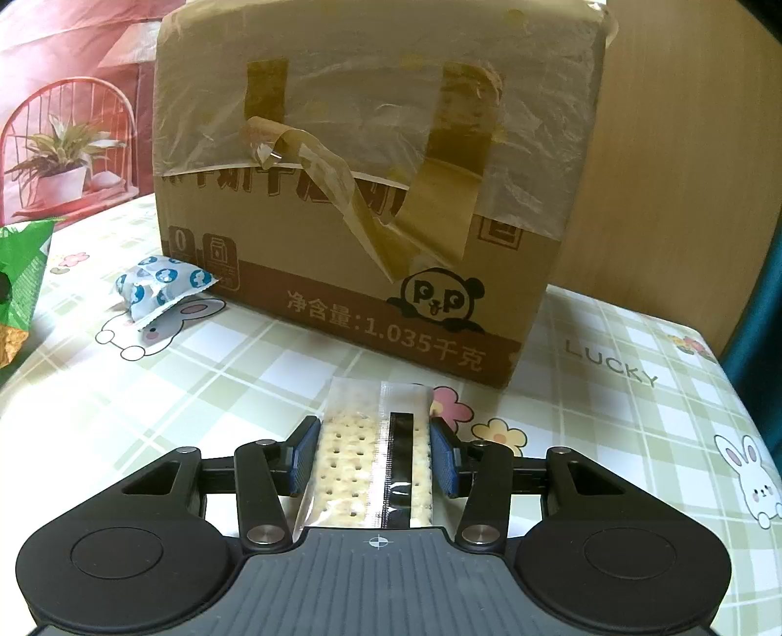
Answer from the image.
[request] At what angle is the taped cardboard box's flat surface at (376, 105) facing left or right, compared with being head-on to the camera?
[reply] 21° left
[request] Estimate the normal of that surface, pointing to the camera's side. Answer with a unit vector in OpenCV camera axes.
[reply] x=-0.33, y=0.46, z=-0.82
